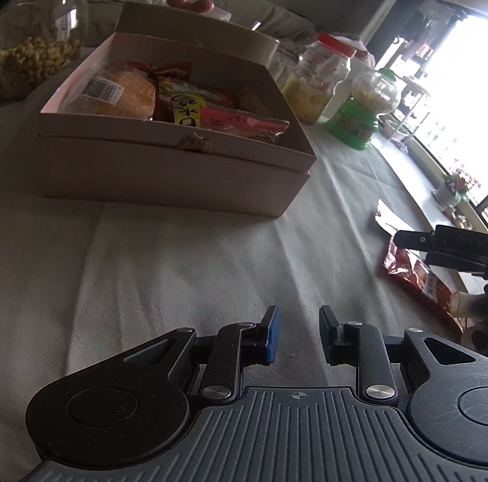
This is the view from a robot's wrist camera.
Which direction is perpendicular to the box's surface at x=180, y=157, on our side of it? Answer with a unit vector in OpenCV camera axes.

[0.21, 0.76, -0.61]

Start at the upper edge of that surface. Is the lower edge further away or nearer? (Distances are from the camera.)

further away

